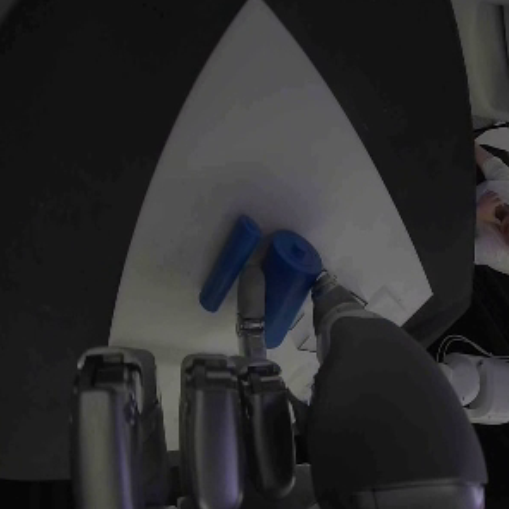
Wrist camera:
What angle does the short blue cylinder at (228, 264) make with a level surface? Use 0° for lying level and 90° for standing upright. 1 degree
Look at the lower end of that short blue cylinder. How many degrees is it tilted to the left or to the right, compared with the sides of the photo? to the left by 29 degrees
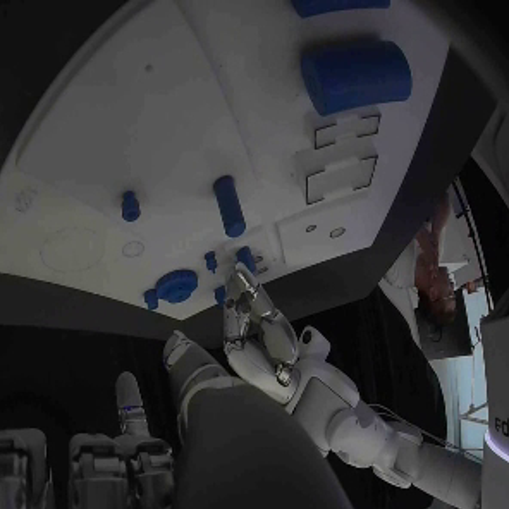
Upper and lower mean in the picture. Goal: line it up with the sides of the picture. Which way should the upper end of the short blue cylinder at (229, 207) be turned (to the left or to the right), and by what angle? turn it to the right by 15 degrees
